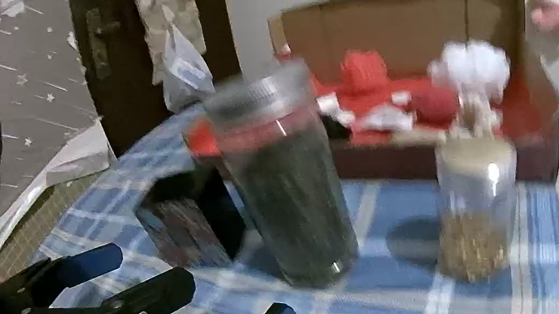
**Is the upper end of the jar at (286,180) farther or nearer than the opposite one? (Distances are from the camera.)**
nearer

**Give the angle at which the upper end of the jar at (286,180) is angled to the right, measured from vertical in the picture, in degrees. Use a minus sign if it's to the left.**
-21

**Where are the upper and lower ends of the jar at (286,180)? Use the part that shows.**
(251,74) and (331,283)

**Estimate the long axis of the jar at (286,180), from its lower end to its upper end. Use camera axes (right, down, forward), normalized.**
(-0.32, -0.84, -0.43)

